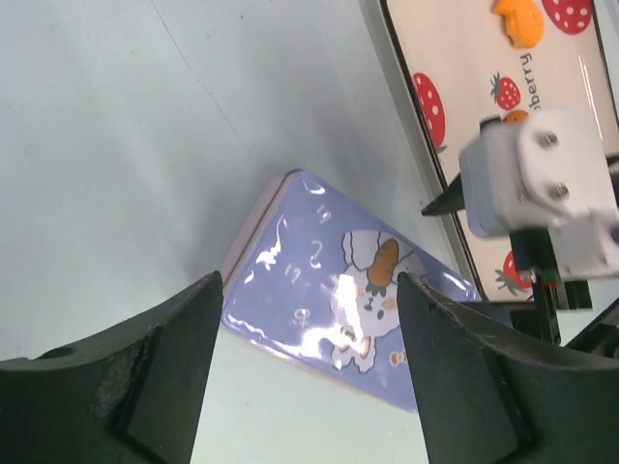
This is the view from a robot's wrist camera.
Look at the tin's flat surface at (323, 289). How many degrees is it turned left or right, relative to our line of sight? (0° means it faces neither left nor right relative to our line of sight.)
Right by 25°
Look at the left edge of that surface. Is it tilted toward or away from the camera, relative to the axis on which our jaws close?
Toward the camera
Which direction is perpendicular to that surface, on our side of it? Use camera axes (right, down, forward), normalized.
[0.38, 0.06, -0.92]
